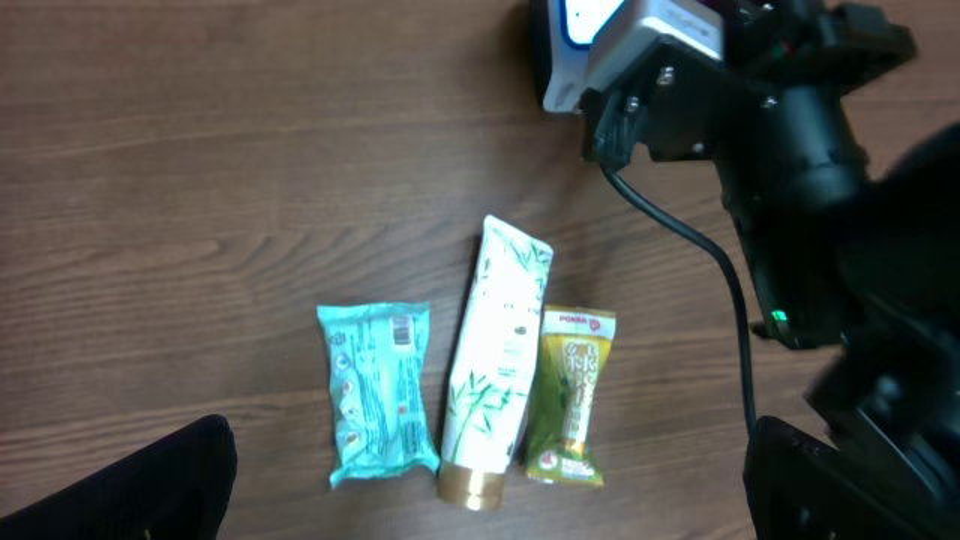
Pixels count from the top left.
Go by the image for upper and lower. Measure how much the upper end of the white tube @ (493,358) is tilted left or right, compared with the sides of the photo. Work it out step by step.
Ends: upper (516,220); lower (468,508)
Result: 10° right
